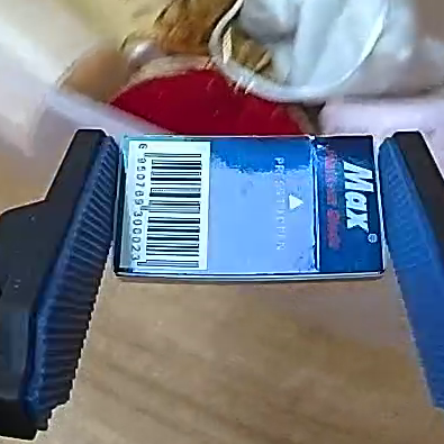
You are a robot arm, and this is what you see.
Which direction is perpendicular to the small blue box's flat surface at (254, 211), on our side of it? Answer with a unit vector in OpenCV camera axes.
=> x=-0.03, y=-0.24, z=-0.97
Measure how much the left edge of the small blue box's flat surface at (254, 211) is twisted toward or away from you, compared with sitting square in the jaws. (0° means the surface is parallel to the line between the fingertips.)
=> 0 degrees
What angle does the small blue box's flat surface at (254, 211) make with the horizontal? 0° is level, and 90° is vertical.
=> 17 degrees
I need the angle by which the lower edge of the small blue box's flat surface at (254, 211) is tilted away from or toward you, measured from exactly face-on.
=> Toward by 15 degrees
